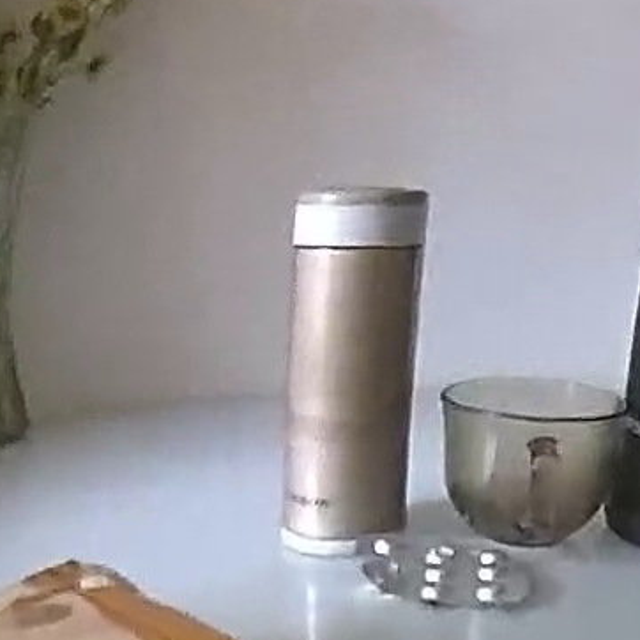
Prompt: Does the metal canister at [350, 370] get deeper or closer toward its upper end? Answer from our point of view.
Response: closer

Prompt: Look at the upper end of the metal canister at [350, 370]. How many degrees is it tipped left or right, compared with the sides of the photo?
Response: right by 3°

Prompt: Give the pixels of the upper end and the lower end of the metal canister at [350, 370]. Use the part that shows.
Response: [364, 187] and [345, 554]

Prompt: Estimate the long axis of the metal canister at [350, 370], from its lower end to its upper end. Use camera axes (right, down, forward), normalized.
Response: x=0.01, y=-0.99, z=-0.14

